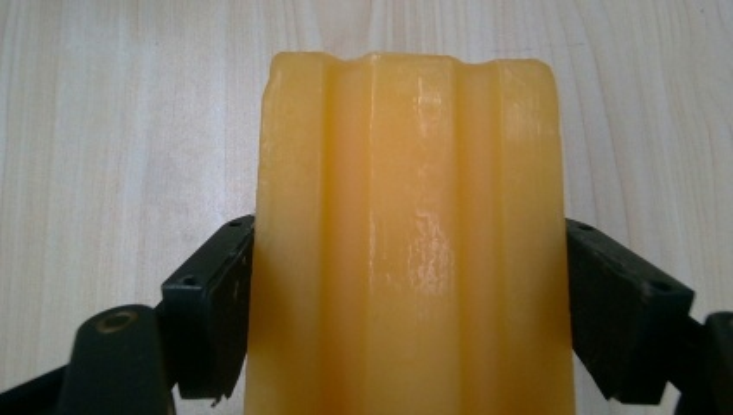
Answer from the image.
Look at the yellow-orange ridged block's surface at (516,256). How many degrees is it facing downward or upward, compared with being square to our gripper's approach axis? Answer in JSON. {"direction": "up", "degrees": 26}
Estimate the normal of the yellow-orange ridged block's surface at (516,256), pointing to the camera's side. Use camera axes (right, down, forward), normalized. (-0.02, -0.14, -0.99)
